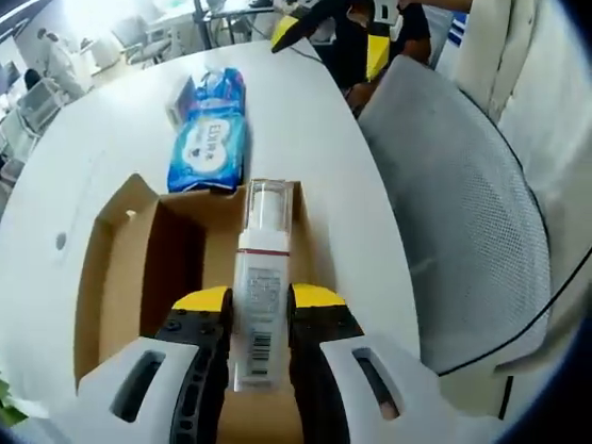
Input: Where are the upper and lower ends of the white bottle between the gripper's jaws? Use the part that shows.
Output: (269, 180) and (254, 392)
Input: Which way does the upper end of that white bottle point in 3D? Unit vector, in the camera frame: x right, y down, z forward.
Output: x=0.00, y=-0.94, z=0.35
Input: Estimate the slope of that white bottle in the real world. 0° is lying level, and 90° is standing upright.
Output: 5°.
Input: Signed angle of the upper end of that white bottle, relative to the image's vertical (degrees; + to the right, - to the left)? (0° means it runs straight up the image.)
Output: 4
